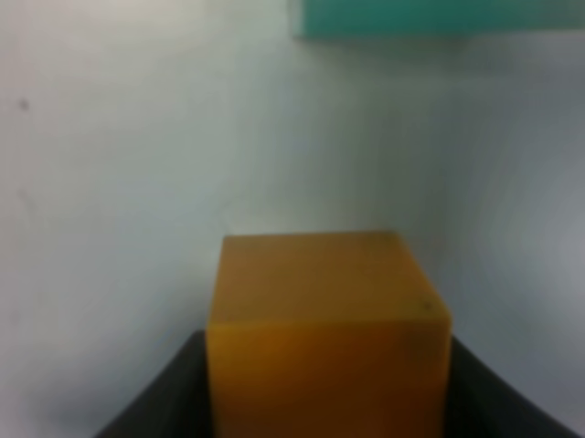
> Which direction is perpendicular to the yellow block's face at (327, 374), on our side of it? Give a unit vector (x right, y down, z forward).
(0.06, 0.28, -0.96)
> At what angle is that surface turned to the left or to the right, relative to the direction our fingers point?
2 degrees right
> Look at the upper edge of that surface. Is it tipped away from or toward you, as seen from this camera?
toward
